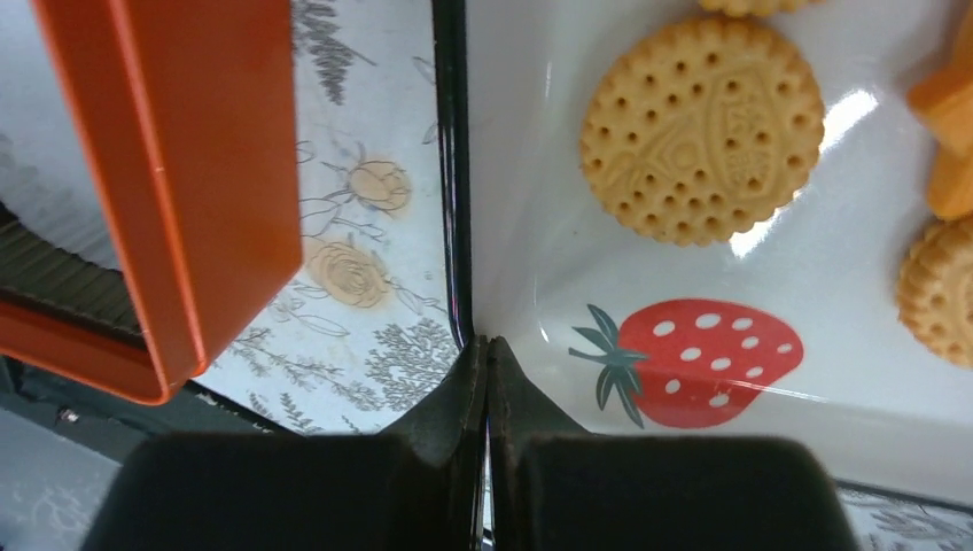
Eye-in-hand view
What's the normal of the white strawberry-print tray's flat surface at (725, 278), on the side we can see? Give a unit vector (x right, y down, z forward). (-0.23, 0.58, -0.78)
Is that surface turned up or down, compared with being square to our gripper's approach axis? Up
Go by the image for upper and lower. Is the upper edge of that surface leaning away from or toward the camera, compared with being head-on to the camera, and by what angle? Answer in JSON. {"direction": "toward", "degrees": 36}
